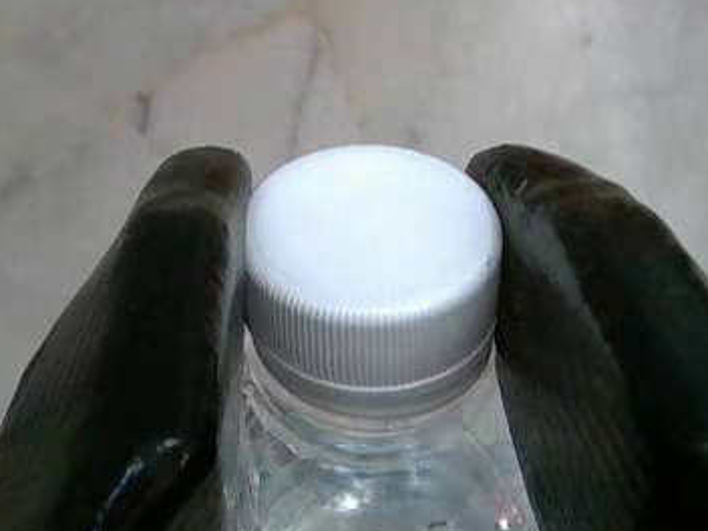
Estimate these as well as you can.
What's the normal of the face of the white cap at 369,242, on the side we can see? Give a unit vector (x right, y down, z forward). x=0.07, y=-0.70, z=-0.71
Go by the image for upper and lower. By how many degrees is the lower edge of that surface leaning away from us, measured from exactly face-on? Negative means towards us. -46
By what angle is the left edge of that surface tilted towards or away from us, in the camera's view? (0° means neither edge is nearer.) towards by 7 deg
